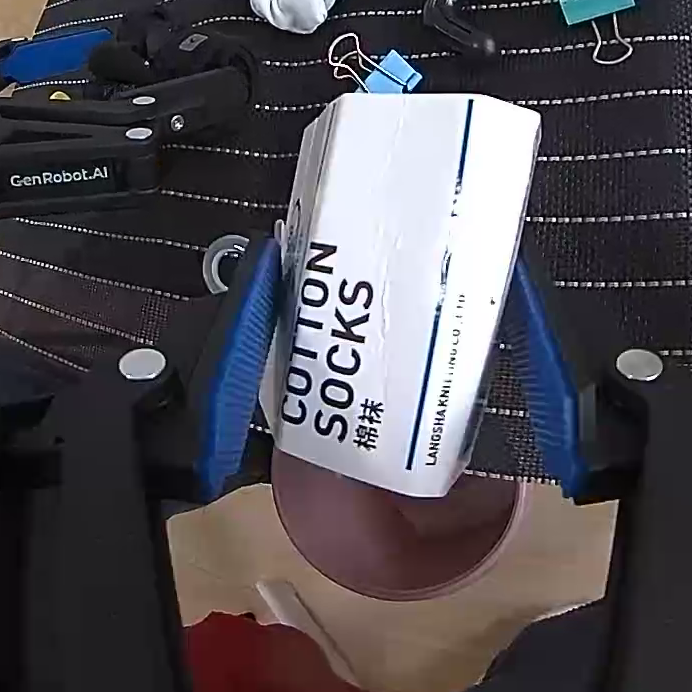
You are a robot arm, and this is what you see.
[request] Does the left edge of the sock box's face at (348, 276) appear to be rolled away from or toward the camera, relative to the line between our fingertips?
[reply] Away.
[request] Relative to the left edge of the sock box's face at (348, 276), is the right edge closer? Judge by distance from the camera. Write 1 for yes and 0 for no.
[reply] 1
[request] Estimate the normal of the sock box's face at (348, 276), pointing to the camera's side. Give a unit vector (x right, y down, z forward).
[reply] x=-0.48, y=0.12, z=-0.87
